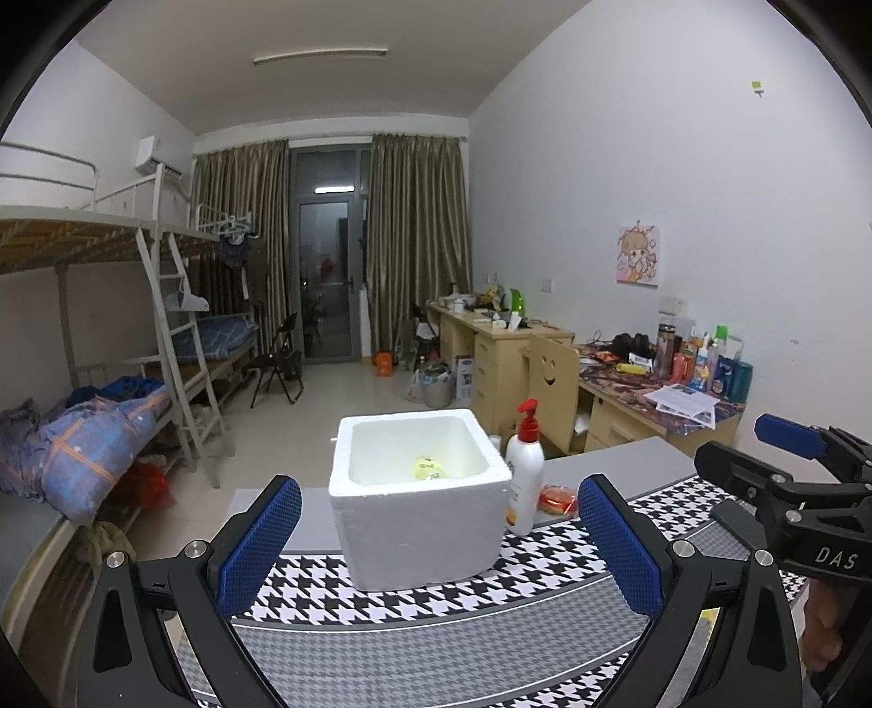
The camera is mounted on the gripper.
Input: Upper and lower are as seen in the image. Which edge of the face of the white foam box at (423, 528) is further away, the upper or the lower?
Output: the lower edge
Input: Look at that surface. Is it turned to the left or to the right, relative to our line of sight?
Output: to the right
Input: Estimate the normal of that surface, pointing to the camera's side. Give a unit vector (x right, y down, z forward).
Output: (0.18, 0.27, -0.94)
